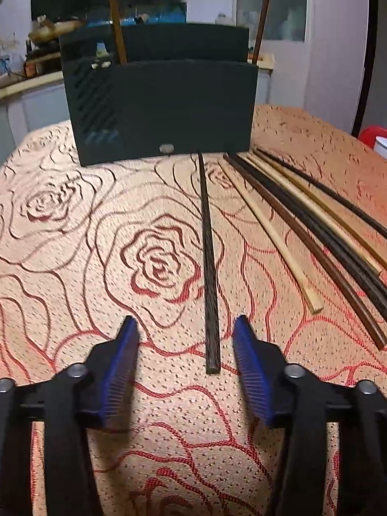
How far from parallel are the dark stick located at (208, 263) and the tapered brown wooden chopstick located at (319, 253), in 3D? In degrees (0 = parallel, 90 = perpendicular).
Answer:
19°
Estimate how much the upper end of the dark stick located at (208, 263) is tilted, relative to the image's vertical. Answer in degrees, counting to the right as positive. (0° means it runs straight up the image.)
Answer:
-3
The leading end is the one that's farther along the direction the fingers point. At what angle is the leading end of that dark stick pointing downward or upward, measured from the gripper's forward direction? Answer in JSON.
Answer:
{"direction": "up", "degrees": 31}
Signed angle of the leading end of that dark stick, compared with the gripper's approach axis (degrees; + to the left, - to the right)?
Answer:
-2
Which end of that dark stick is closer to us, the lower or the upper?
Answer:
Lower
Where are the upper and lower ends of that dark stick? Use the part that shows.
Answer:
(200, 152) and (213, 374)
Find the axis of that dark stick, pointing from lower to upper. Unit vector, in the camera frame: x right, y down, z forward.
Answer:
x=0.00, y=-0.72, z=0.70
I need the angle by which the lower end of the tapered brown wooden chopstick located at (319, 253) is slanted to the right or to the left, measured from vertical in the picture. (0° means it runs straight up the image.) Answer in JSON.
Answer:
{"direction": "right", "degrees": 39}
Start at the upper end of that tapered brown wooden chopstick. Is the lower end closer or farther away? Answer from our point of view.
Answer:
Closer
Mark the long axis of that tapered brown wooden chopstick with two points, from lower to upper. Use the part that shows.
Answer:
(385, 347) and (240, 169)
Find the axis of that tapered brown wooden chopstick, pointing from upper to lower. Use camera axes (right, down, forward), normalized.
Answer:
x=0.32, y=0.69, z=-0.65
